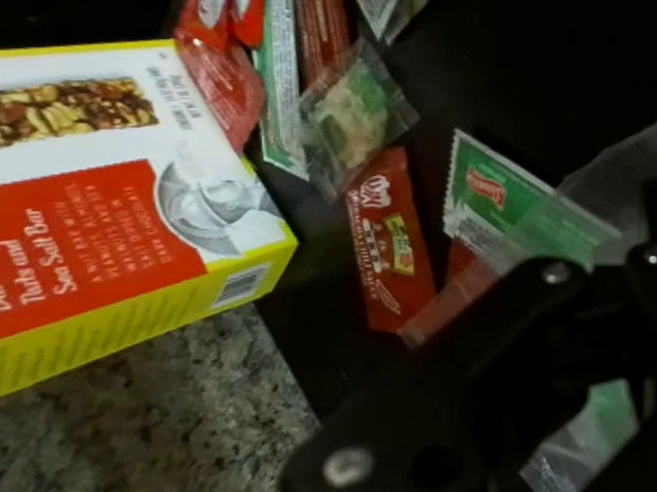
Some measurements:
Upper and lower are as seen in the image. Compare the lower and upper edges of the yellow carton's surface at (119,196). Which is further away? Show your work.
Normal (right, down, forward): x=0.34, y=-0.49, z=-0.80
Result: upper
